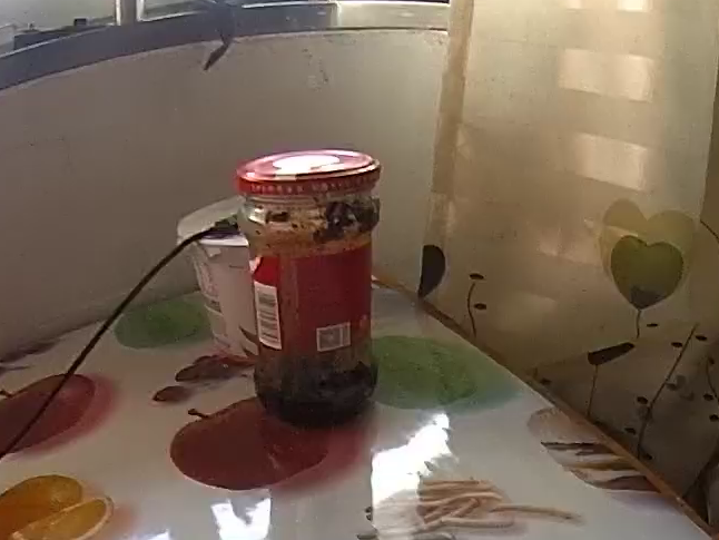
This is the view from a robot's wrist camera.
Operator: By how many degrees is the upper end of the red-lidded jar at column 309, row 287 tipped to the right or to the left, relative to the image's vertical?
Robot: 1 degree to the left
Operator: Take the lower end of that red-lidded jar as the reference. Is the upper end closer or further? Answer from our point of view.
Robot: closer
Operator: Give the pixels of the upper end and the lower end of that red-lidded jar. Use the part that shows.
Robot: column 310, row 151 and column 313, row 425
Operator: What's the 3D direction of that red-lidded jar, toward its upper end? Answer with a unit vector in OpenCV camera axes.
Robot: [0.01, -0.95, -0.33]
